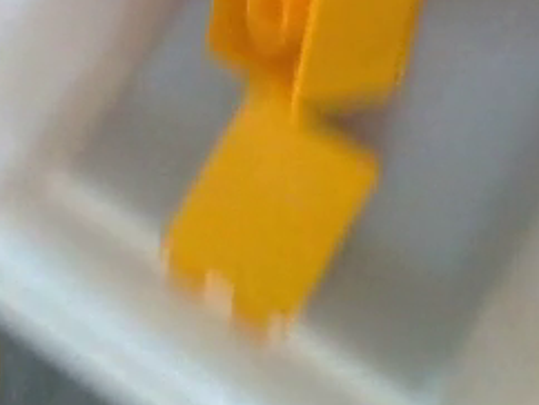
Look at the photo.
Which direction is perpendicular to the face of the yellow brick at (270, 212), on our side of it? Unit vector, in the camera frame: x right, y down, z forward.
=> (-0.15, 0.08, -0.99)
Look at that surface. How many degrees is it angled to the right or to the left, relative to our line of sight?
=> 9° left.
